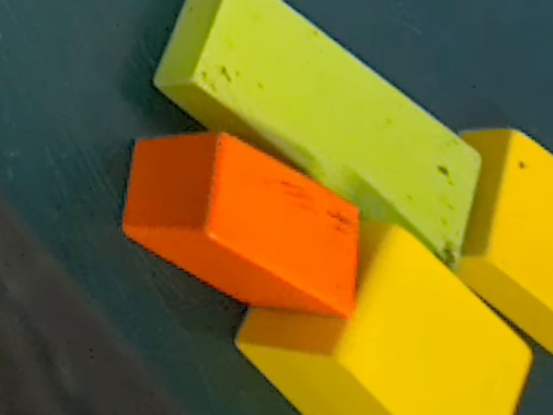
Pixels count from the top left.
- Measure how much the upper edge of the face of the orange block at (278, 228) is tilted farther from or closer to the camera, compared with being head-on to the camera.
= 4 degrees farther from the camera.
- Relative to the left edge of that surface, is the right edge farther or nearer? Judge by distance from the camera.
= Farther.
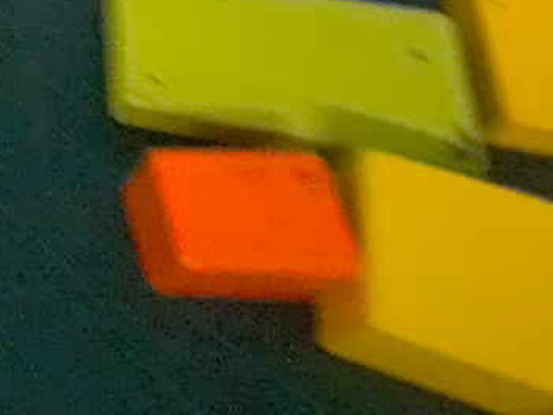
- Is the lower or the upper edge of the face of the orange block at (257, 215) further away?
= The upper edge.
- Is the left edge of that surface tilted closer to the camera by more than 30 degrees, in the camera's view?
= No.
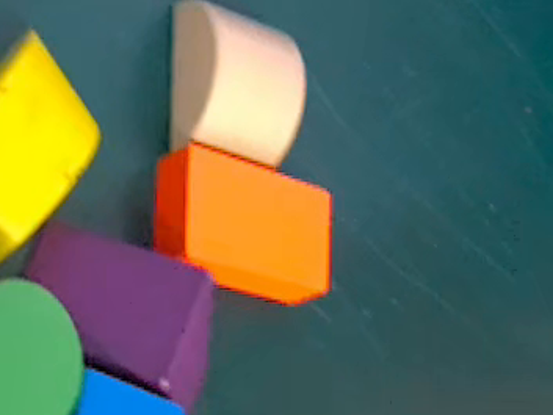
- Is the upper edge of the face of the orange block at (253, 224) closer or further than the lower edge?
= Further.
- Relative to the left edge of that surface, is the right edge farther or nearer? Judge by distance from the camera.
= Farther.
